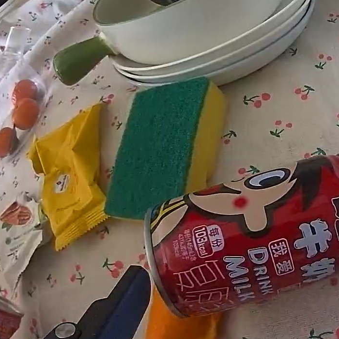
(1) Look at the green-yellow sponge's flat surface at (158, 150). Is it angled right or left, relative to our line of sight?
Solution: left
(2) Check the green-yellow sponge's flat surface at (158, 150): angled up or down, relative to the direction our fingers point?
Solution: up
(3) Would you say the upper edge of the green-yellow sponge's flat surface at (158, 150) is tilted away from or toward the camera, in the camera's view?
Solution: away from the camera
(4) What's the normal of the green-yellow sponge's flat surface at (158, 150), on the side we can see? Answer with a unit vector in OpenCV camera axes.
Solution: (-0.60, -0.33, -0.73)
